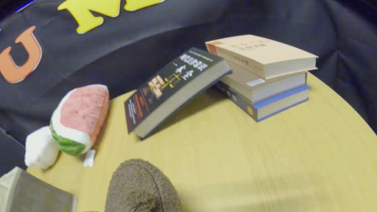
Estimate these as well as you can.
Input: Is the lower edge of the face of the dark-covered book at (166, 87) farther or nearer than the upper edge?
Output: Nearer.
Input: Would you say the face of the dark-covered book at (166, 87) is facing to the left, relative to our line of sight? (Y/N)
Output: Y
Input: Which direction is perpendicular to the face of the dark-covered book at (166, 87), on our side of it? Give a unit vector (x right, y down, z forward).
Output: x=-0.58, y=-0.54, z=-0.61
